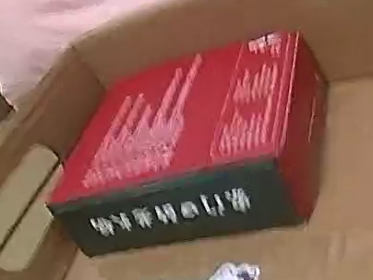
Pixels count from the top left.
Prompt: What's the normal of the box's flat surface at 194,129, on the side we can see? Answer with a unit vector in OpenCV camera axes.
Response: [-0.43, -0.76, -0.49]

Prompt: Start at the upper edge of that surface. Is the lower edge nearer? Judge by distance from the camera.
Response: Yep

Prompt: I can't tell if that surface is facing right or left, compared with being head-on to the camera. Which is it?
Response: Left

